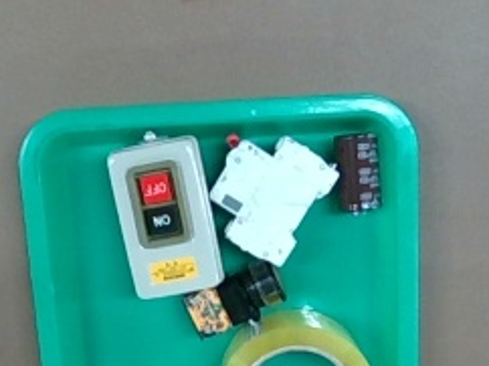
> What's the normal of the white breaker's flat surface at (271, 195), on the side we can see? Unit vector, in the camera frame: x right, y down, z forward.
(0.05, 0.05, -1.00)
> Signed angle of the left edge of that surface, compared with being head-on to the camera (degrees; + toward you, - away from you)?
5
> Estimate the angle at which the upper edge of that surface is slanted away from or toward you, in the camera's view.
4 degrees toward
